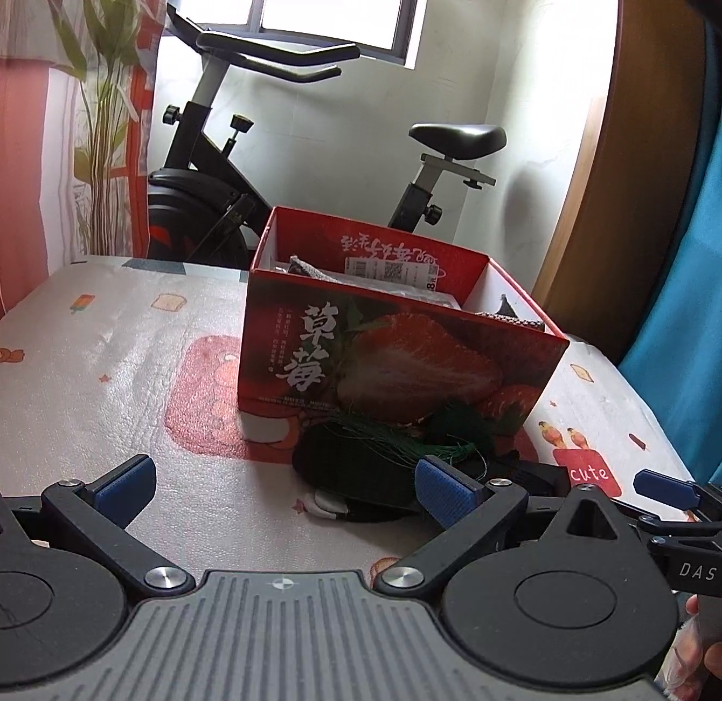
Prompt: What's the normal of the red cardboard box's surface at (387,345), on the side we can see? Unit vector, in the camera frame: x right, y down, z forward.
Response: (0.09, 0.53, -0.84)

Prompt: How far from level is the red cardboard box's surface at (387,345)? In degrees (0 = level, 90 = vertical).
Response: 88°

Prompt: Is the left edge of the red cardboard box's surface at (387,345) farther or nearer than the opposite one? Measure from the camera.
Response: Nearer

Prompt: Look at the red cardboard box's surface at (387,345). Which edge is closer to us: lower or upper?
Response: The upper edge

